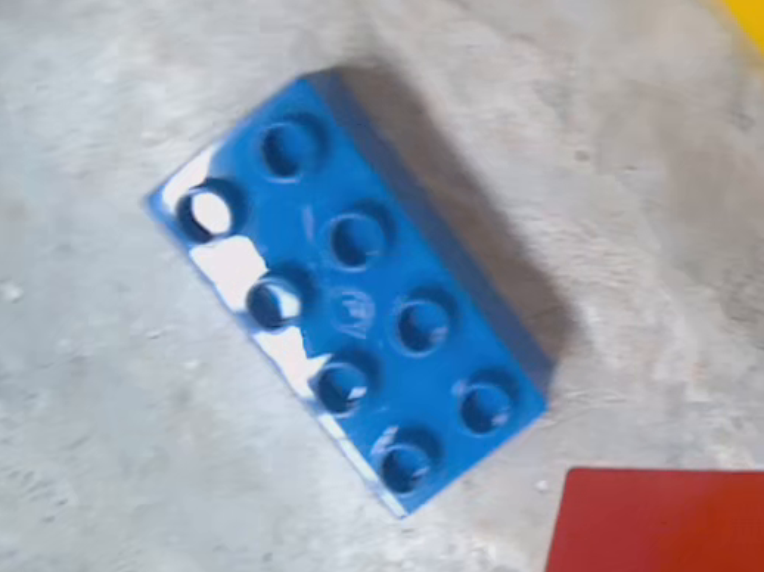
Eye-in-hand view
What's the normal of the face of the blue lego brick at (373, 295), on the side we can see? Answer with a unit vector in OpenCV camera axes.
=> [-0.20, 0.26, -0.94]
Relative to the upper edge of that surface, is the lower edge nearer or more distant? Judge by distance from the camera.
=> more distant
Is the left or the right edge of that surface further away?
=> the left edge
